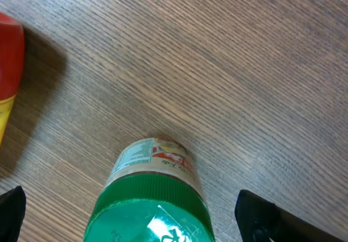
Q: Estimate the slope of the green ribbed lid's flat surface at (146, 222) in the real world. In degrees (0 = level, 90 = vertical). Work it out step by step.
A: Normal (right, down, forward): x=0.07, y=0.15, z=-0.99
Up: x=0.04, y=0.26, z=-0.96
Result: 7°.
